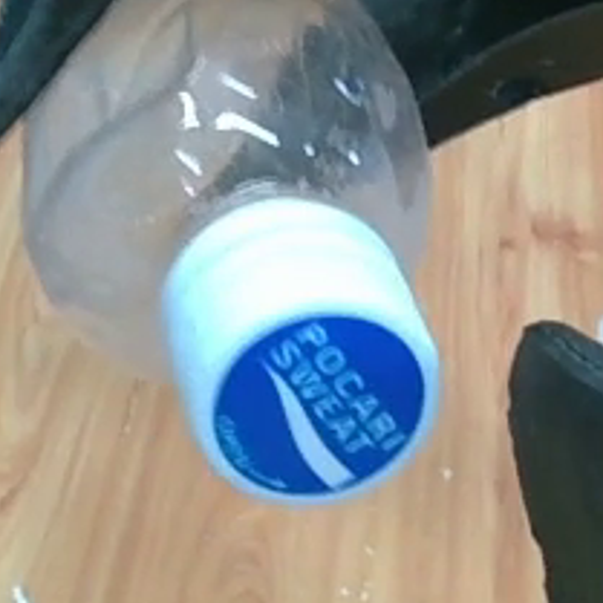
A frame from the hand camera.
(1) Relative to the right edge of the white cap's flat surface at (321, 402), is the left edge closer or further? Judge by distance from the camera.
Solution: closer
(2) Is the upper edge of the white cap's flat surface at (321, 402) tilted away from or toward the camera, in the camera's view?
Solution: toward
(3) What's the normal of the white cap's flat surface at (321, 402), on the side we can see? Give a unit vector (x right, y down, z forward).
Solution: [0.20, 0.47, -0.86]
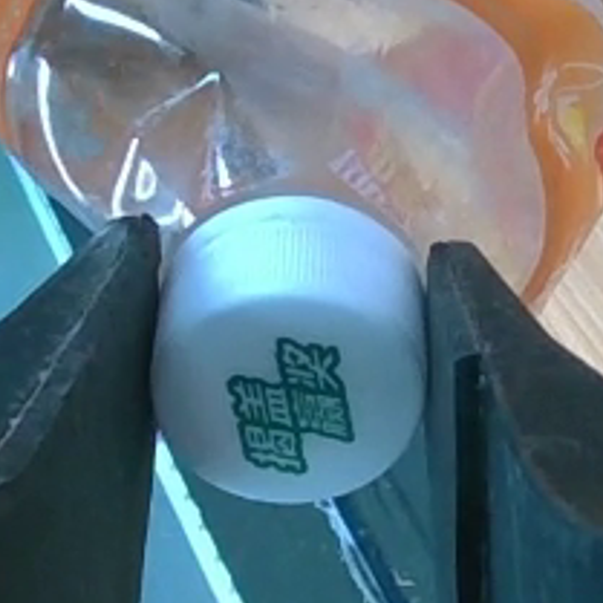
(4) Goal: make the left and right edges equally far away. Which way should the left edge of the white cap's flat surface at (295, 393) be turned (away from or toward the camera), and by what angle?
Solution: turn it toward the camera by 4 degrees
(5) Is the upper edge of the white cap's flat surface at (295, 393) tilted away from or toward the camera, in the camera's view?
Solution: toward
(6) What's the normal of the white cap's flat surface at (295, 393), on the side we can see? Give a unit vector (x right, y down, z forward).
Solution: [-0.06, 0.46, -0.88]
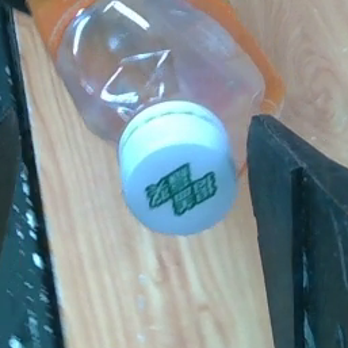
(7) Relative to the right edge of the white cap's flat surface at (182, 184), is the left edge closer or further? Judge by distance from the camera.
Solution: closer
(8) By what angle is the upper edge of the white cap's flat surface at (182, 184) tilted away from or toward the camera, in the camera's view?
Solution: toward by 29 degrees
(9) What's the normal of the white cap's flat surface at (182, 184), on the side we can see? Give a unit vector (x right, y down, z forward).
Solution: [0.13, 0.46, -0.88]
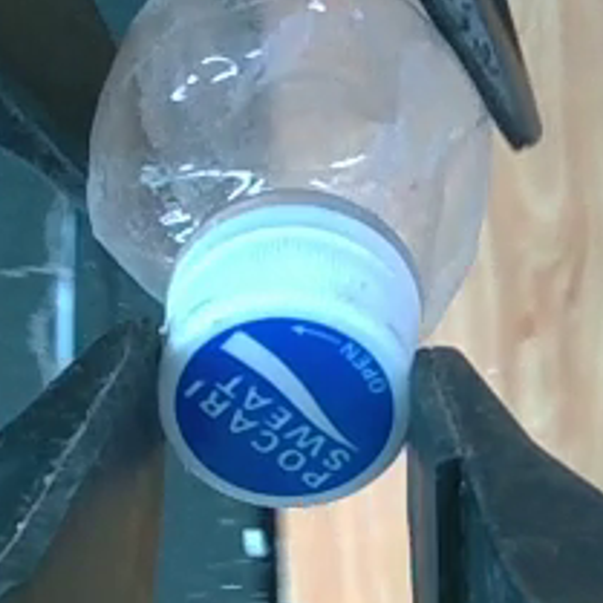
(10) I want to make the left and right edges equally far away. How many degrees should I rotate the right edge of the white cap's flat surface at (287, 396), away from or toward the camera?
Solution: turn it away from the camera by 4 degrees
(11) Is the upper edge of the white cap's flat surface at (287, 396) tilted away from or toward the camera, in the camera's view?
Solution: toward
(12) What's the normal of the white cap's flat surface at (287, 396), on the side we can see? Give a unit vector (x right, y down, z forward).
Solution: [-0.05, 0.49, -0.87]
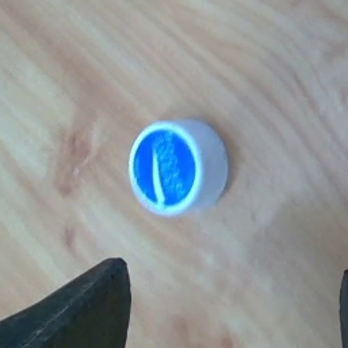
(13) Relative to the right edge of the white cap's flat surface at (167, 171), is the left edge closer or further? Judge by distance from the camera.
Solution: further
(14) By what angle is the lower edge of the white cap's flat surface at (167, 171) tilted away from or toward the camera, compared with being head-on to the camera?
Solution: away by 4 degrees
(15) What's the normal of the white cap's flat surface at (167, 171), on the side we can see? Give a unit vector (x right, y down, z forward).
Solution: [-0.56, 0.07, -0.82]
